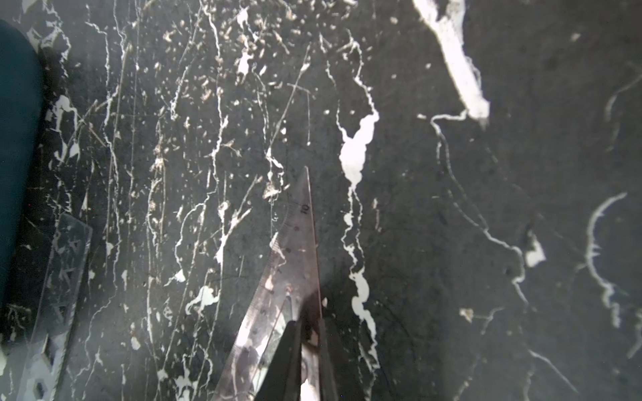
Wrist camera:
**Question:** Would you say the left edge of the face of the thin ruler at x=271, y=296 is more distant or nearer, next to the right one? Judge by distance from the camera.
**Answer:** more distant

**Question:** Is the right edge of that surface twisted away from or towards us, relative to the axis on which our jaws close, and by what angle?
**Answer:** towards us by 15 deg

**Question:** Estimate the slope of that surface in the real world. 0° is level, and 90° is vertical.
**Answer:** 1 deg

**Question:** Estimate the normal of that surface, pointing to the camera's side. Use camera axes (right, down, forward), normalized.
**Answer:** [-0.23, -0.01, -0.97]

